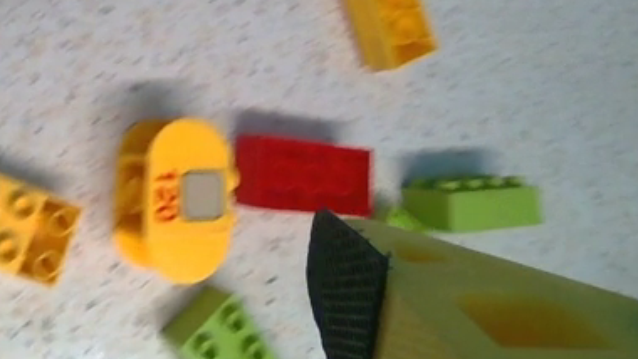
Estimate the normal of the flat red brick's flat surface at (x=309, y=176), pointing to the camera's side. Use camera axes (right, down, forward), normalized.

[0.62, 0.14, -0.77]

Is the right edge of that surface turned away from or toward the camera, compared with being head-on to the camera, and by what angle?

38° away from the camera.

